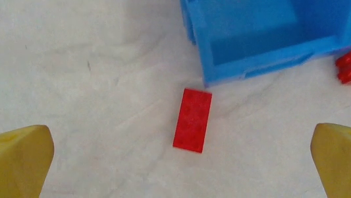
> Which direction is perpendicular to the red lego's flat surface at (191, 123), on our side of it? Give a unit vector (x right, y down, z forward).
x=-0.08, y=-0.11, z=-0.99
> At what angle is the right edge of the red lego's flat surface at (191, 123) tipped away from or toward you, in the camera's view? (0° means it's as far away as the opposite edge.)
toward by 1°
